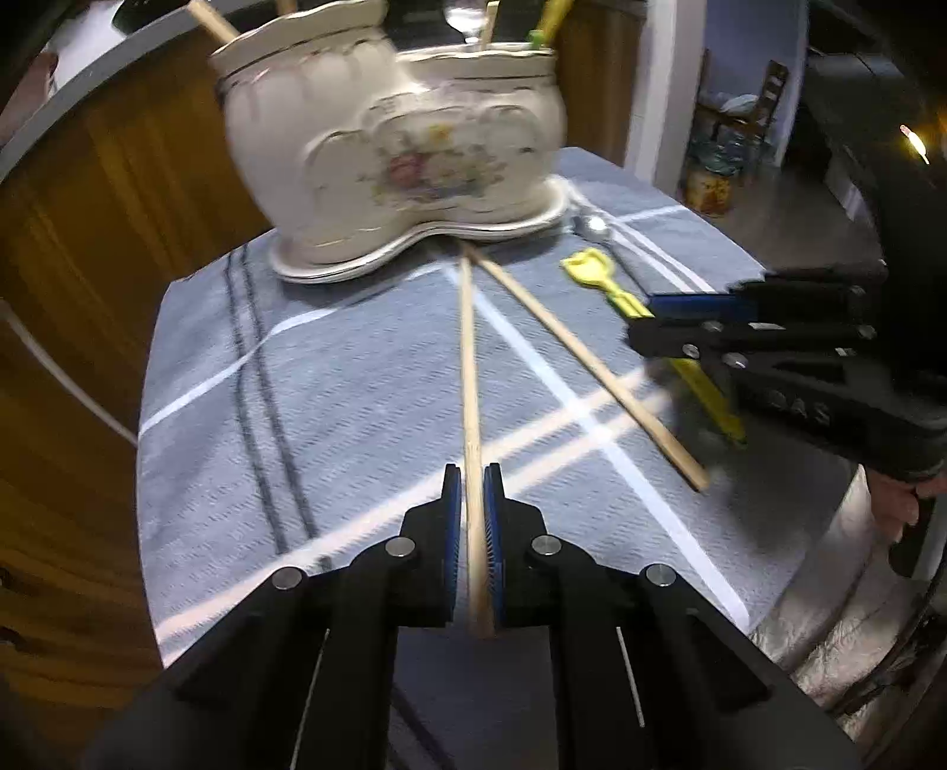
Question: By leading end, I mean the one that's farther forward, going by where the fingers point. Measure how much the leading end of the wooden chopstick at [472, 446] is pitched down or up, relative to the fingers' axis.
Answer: 41° up.

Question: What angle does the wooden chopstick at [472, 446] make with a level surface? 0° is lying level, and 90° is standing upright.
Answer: 0°.

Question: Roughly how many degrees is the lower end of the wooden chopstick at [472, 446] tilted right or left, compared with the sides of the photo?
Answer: 3° right.

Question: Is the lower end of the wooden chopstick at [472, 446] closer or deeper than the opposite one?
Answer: Closer.

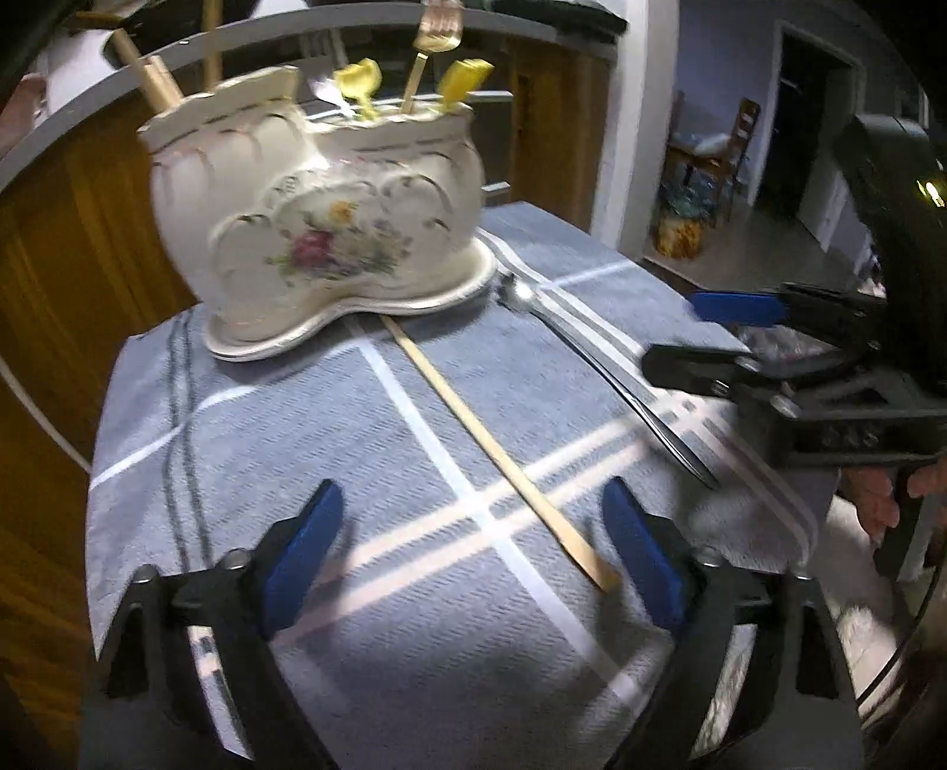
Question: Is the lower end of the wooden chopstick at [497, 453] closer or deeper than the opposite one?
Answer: Closer.

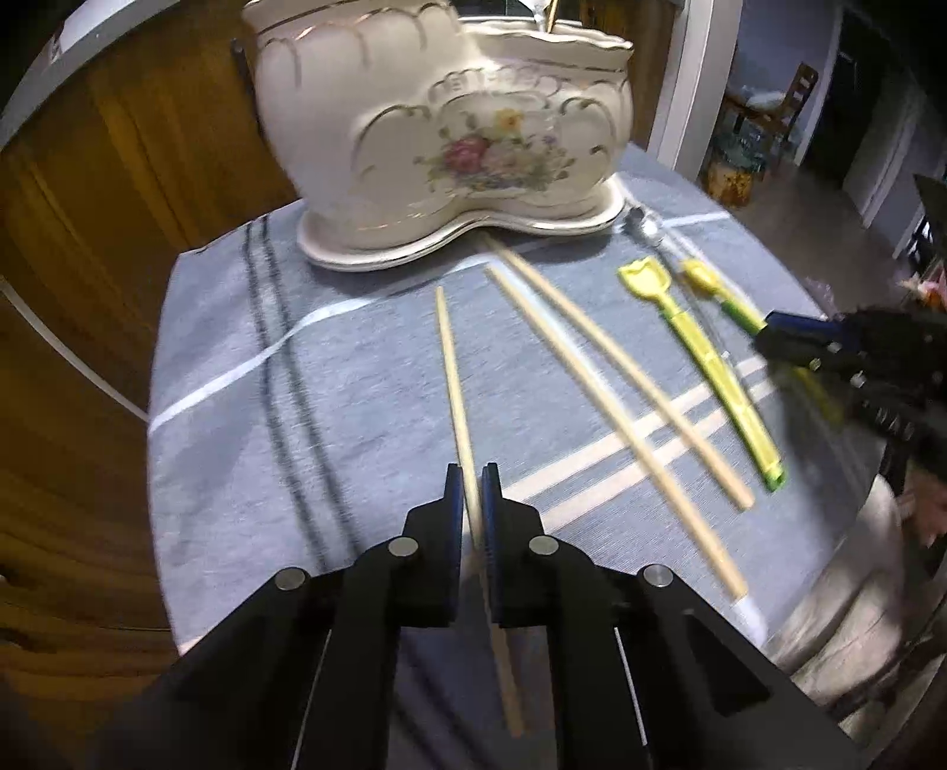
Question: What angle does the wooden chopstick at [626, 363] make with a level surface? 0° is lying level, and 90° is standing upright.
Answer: 1°.

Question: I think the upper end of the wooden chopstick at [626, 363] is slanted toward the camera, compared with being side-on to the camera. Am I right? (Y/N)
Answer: N

